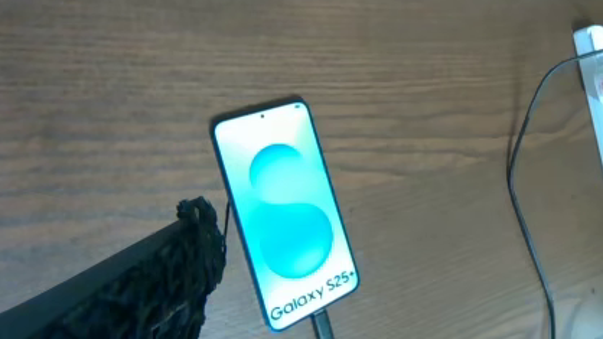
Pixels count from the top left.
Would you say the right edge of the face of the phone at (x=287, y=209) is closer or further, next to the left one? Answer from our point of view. Further
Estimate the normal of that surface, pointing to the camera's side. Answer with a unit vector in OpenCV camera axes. (0.33, -0.04, -0.94)
